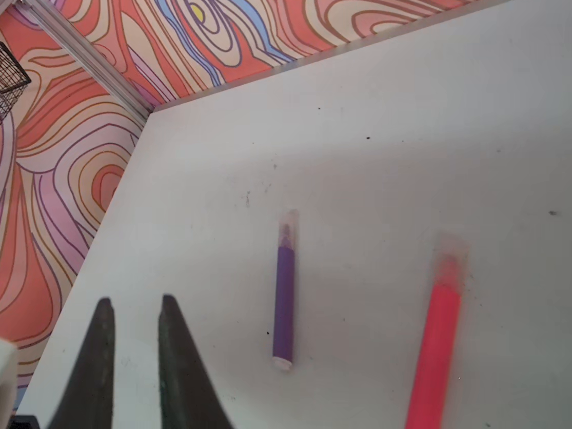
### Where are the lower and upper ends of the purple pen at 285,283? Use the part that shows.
282,369 and 288,208

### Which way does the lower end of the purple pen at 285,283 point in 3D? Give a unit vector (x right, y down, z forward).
x=-0.08, y=0.85, z=-0.52

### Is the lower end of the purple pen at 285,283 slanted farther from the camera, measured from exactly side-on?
no

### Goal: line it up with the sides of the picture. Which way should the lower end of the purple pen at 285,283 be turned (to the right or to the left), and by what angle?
turn it 2 degrees right

